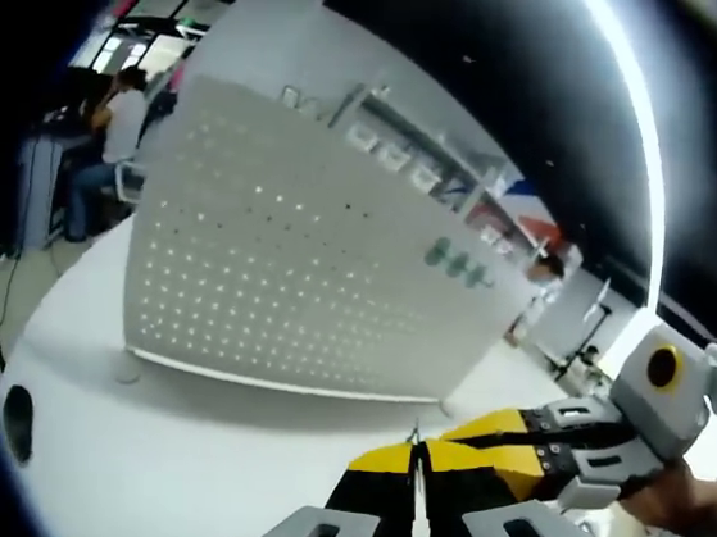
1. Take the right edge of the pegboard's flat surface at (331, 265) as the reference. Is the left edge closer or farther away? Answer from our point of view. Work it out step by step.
Normal (right, down, forward): [0.29, 0.45, -0.85]
Result: closer
